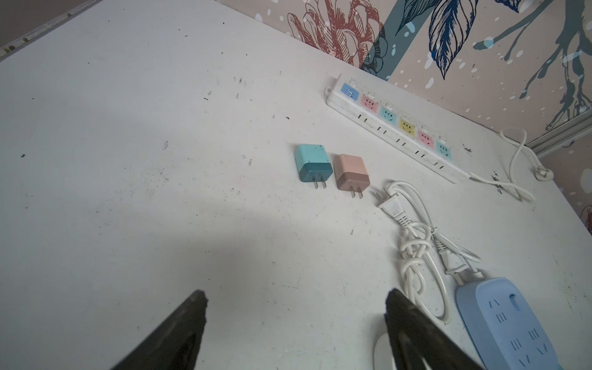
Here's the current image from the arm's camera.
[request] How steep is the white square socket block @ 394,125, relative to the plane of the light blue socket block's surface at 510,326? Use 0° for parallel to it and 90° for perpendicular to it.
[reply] 1 degree
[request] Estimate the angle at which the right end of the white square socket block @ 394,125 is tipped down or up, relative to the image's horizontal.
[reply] down by 33 degrees
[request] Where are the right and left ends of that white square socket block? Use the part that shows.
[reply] 471,175 and 329,84
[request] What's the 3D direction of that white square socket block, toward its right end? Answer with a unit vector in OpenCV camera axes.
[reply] [0.87, 0.49, 0.06]
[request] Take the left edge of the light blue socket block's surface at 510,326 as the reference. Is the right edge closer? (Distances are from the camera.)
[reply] no
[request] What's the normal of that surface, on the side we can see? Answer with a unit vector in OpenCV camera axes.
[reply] [0.33, -0.51, -0.79]
